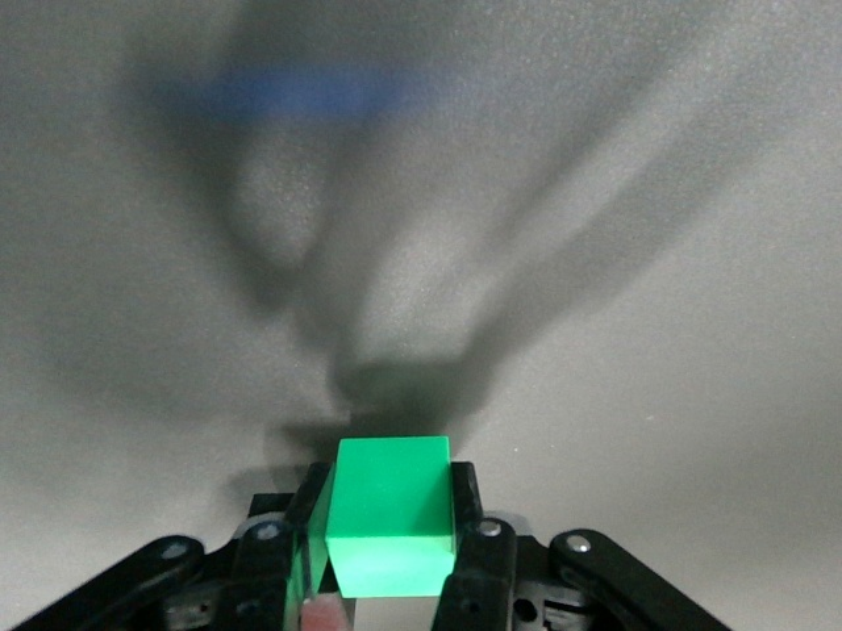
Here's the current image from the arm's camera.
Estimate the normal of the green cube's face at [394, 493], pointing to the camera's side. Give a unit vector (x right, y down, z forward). (0.00, -0.81, -0.59)
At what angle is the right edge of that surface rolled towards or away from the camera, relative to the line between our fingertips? 1 degree away
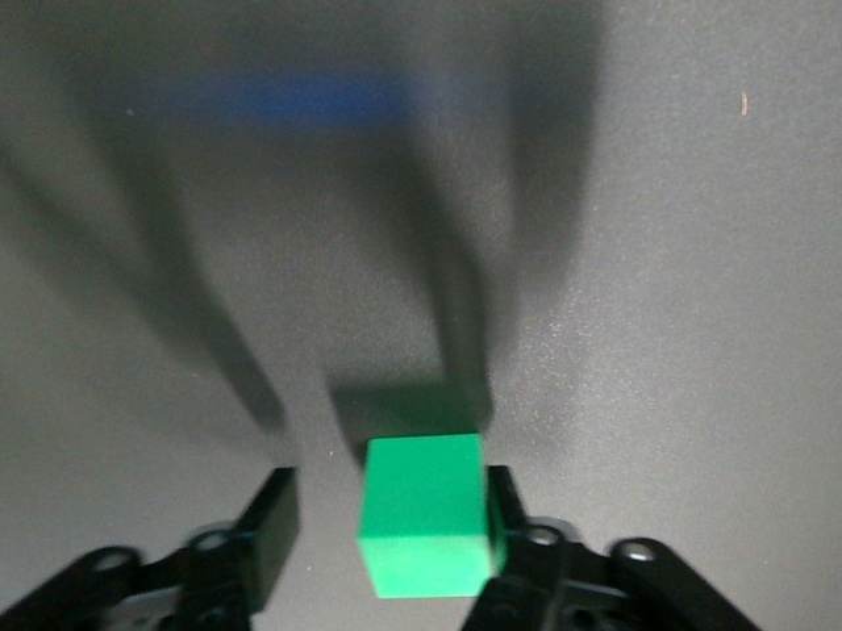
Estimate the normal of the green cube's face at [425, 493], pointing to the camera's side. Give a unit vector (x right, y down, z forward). (-0.07, -0.75, -0.66)
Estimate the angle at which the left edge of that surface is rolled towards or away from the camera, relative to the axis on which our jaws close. 3 degrees away
